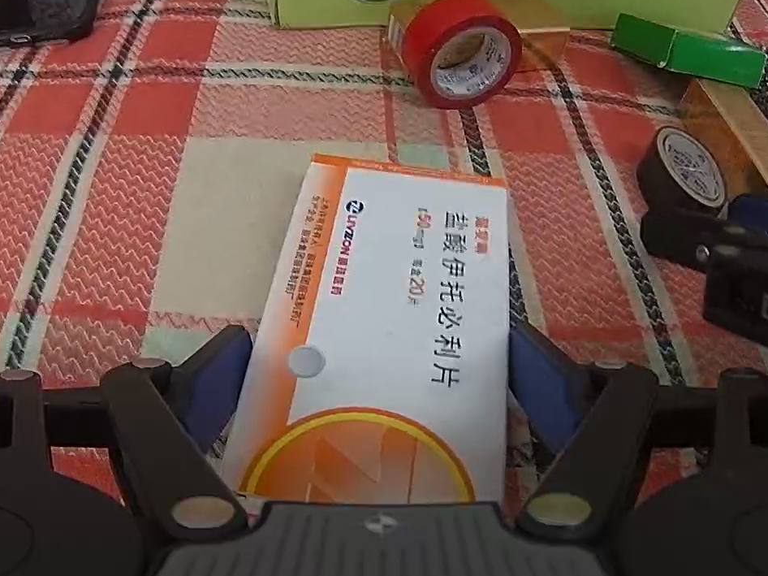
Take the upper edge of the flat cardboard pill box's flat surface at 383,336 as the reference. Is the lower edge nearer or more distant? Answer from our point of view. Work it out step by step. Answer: Normal (right, down, forward): (0.03, -0.53, -0.85)
Result: Nearer.
